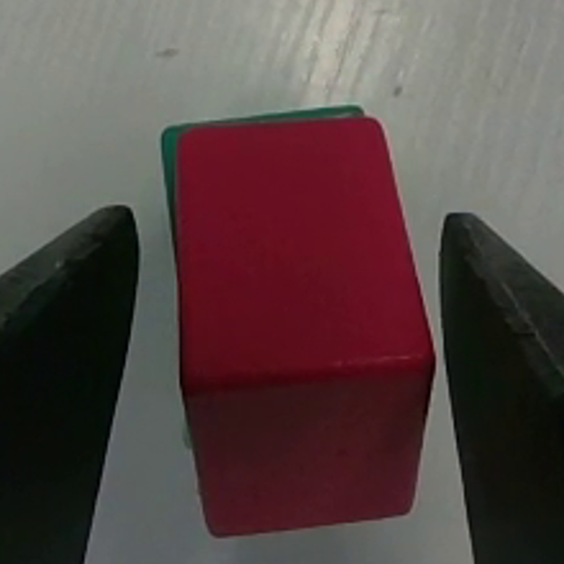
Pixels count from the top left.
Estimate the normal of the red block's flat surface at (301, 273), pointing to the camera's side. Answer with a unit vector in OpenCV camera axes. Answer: (0.01, -0.51, -0.86)
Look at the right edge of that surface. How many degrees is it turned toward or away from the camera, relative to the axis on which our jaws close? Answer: 2 degrees away from the camera
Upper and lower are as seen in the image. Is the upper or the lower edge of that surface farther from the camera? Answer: The upper edge
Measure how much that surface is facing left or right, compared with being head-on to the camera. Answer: 1 degree right
